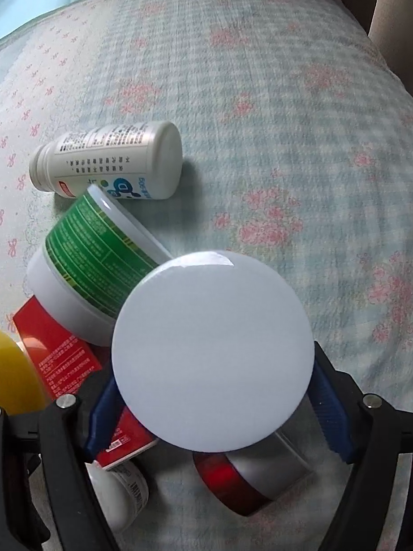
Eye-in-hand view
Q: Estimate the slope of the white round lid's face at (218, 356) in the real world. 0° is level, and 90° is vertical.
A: 2°
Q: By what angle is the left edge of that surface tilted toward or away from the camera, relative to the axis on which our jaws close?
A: away from the camera by 3°
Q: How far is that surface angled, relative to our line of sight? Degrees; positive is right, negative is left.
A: -2
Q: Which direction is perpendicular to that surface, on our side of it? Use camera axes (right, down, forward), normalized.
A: x=-0.08, y=-0.18, z=-0.98
